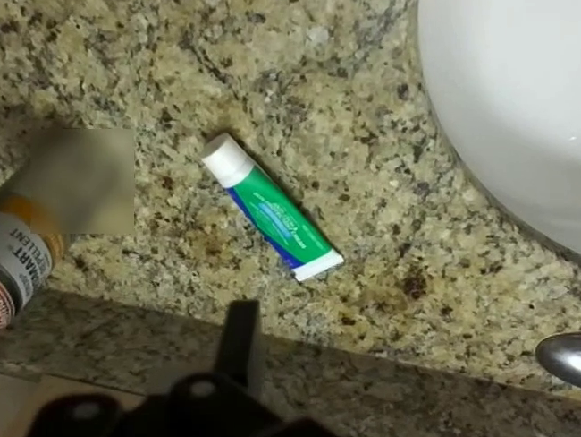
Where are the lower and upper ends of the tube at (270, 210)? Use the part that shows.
(327, 276) and (210, 142)
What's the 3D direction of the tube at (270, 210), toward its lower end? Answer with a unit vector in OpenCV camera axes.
[0.57, 0.67, 0.47]
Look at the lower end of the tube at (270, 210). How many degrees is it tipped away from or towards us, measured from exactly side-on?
away from us by 27°
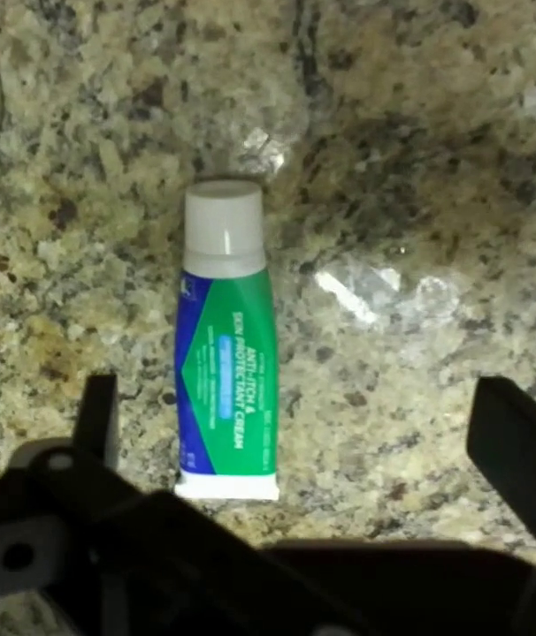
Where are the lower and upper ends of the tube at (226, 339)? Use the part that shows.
(228, 500) and (225, 180)
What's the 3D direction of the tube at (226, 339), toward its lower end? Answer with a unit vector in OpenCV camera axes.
[-0.02, 0.91, 0.42]
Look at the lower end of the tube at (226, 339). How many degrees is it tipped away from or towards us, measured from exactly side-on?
away from us by 28°
